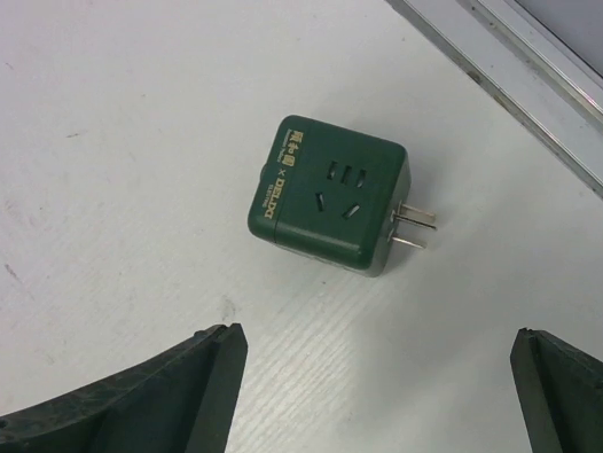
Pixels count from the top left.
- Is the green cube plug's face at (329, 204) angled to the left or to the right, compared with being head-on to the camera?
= left
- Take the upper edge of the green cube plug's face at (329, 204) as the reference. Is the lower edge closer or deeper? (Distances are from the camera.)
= closer
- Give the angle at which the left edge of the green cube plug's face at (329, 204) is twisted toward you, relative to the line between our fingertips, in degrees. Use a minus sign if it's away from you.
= -4
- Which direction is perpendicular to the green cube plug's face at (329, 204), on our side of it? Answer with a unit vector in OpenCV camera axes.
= [-0.23, -0.18, -0.95]
